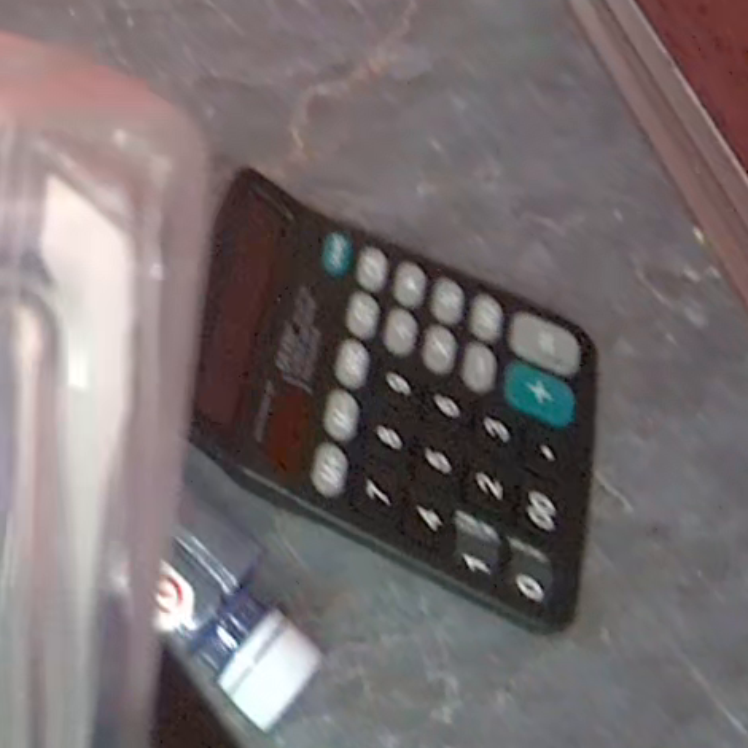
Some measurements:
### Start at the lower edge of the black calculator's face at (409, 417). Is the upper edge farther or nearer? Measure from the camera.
farther

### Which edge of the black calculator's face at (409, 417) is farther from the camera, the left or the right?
right

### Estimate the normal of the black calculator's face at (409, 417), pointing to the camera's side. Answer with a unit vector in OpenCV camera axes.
(0.37, -0.37, -0.85)

